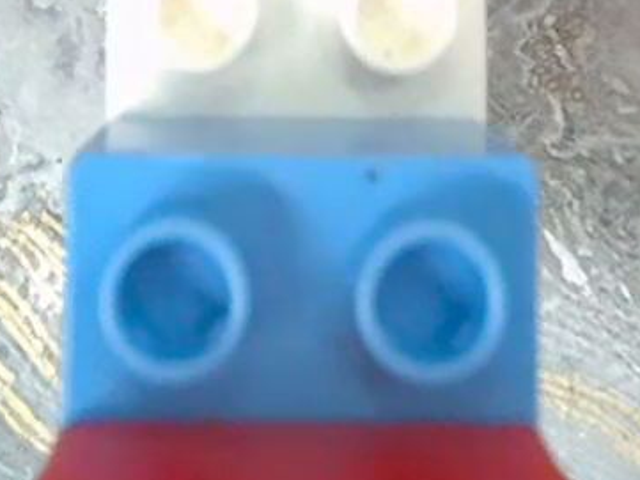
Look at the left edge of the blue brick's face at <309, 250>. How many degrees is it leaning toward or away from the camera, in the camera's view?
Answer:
3 degrees toward the camera.
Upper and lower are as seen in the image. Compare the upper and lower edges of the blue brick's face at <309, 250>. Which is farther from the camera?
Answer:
The lower edge.
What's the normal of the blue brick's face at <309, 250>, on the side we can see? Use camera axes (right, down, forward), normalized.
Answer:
(0.07, 0.24, -0.97)
